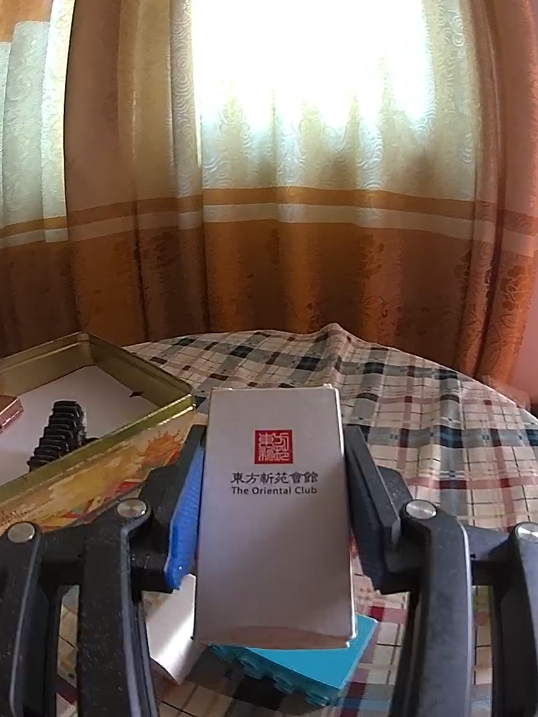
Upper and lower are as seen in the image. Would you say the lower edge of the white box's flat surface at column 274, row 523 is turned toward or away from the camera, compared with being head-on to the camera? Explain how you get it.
Normal (right, down, forward): (-0.08, -0.61, -0.79)
Result: Toward
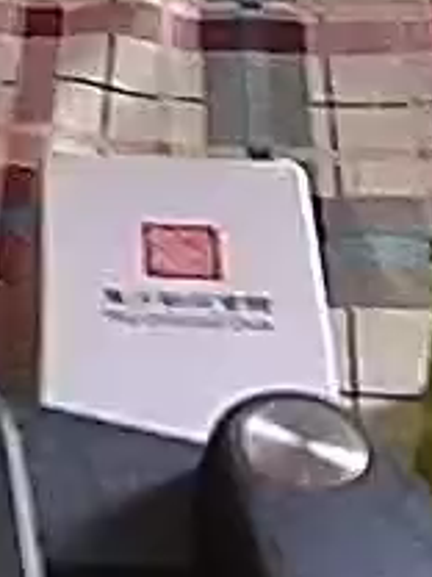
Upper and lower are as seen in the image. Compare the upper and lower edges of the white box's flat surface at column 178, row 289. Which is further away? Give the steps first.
Normal (right, down, forward): (0.23, -0.71, -0.66)
Result: Upper
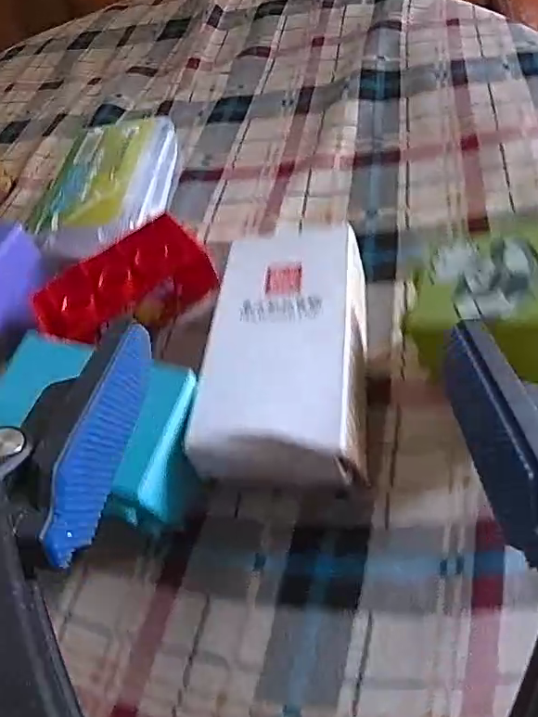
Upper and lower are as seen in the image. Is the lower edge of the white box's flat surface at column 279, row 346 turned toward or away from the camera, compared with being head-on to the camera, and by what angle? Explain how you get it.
Normal (right, down, forward): (-0.24, -0.55, -0.80)
Result: 35 deg toward
